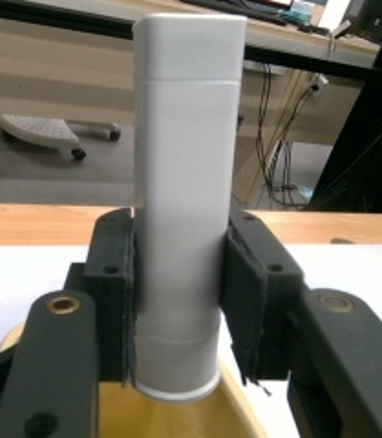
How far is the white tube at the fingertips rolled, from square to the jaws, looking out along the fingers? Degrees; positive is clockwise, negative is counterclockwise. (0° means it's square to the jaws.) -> 0
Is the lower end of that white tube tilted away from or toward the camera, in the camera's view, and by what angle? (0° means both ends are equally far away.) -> 19 degrees away from the camera
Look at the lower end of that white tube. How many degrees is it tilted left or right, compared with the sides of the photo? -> 2 degrees left
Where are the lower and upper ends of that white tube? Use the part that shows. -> column 172, row 401 and column 185, row 15
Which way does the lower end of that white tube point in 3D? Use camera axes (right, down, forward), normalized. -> [-0.04, 0.96, 0.29]
